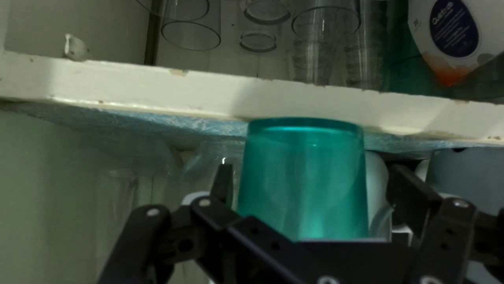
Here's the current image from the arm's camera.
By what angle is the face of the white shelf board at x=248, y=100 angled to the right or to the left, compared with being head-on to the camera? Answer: 6° to the right
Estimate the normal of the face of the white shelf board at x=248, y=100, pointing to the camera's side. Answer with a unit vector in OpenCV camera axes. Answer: x=0.12, y=-0.03, z=-0.99
